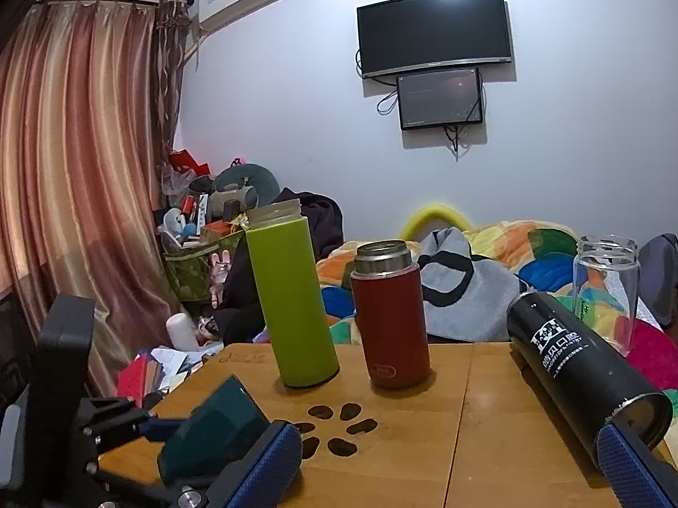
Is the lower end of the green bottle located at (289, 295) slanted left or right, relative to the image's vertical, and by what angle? Right by 13°.
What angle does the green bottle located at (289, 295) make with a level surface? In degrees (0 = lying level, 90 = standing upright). 88°.
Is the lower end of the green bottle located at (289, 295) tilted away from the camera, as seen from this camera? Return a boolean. True
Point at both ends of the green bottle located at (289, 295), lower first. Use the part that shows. (314, 385) and (271, 204)
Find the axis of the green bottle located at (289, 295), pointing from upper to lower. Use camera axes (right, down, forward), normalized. [0.18, 0.97, 0.17]
